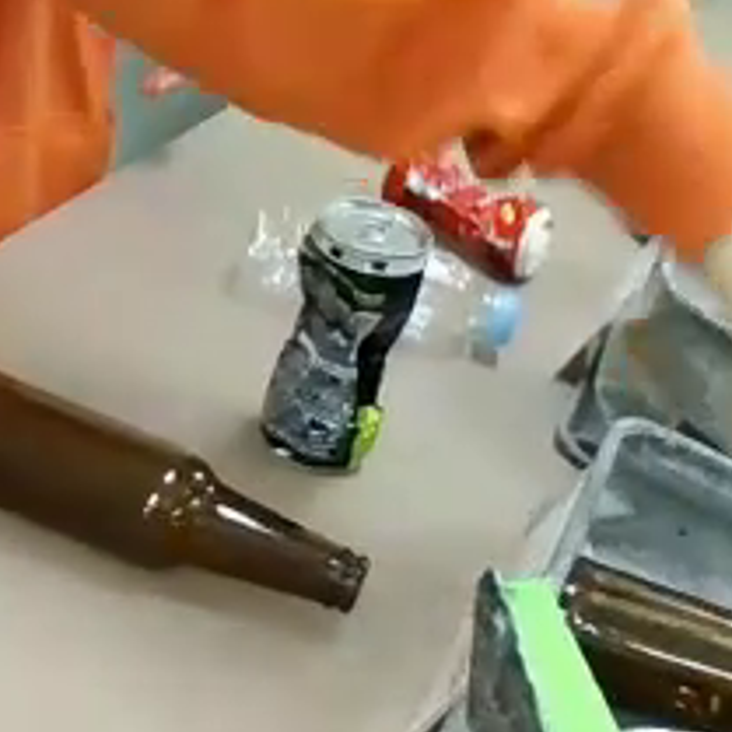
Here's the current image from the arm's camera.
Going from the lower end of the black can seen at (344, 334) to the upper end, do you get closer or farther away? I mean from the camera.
Closer.
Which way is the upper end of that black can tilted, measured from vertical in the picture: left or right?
Right.
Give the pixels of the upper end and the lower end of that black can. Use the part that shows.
(383, 203) and (302, 465)
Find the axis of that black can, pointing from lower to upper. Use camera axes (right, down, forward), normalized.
x=0.26, y=-0.78, z=-0.56
